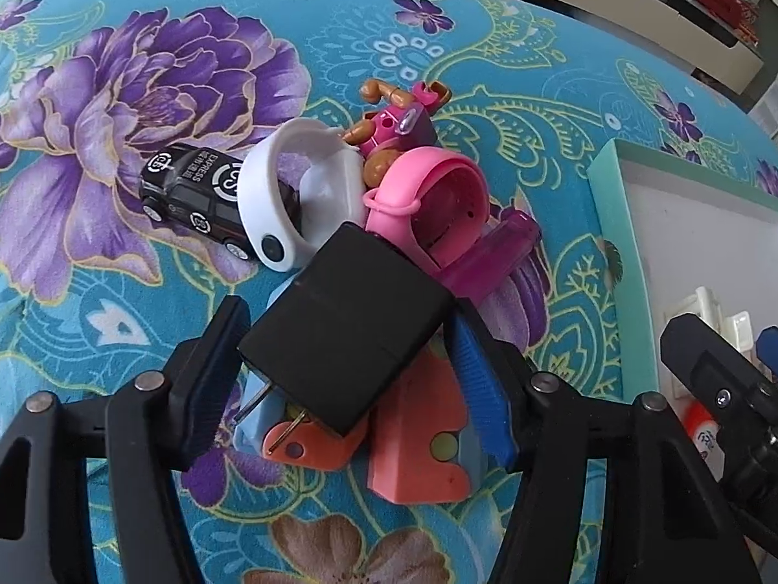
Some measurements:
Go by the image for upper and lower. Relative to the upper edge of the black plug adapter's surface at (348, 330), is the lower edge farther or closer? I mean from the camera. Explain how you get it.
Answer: Normal (right, down, forward): [0.14, -0.33, -0.93]
Result: Closer.
